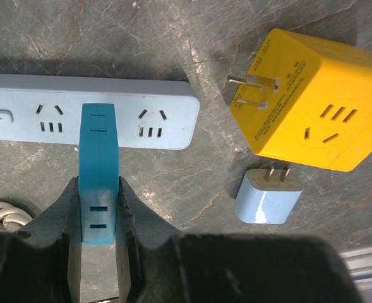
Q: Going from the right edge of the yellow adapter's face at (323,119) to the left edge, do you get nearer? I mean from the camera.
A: yes
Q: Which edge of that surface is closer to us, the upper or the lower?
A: upper
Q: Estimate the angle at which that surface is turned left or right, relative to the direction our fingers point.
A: left by 4 deg
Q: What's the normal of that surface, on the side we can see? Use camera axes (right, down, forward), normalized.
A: [0.16, 0.63, -0.76]
